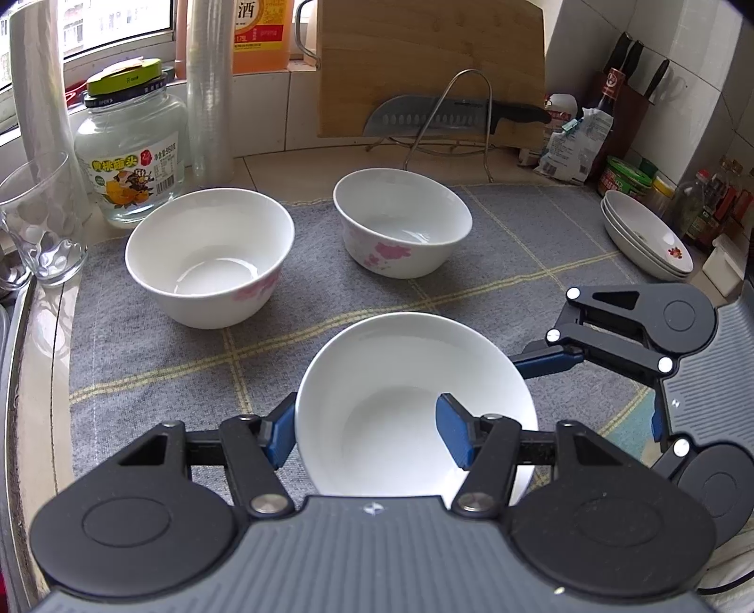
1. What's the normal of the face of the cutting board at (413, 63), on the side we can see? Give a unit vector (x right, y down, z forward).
[0.47, 0.41, -0.78]
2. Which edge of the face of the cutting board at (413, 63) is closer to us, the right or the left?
left
